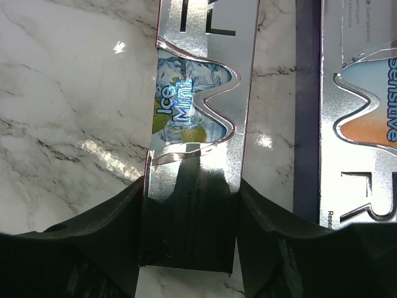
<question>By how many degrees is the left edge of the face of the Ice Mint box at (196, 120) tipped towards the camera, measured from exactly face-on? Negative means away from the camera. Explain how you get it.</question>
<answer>Normal (right, down, forward): (-0.04, -0.01, -1.00)
Result: -3</answer>
